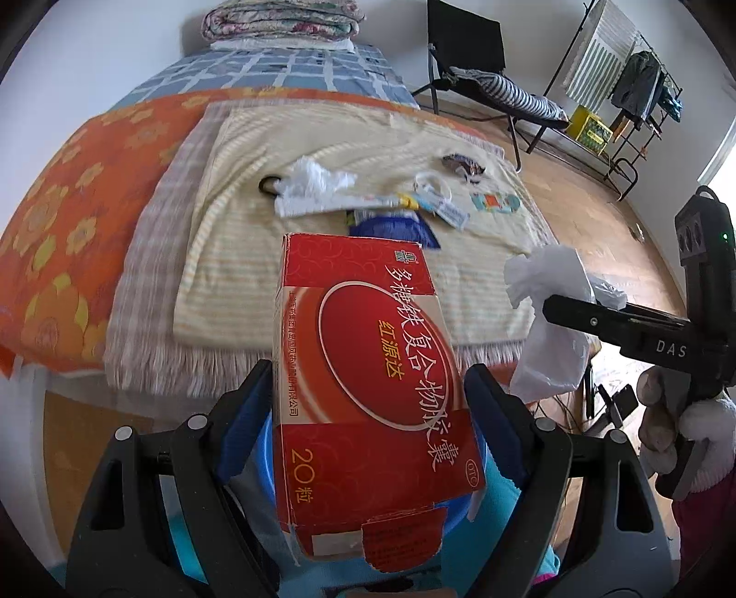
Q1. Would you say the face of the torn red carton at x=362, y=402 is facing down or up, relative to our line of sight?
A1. Up

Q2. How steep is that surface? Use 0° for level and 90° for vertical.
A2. 9°

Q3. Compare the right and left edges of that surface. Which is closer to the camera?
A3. Left

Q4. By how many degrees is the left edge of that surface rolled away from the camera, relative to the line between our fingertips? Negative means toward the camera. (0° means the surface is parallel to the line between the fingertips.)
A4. -13

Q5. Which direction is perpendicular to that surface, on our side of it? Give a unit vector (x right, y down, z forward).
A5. (0.25, -0.58, -0.78)

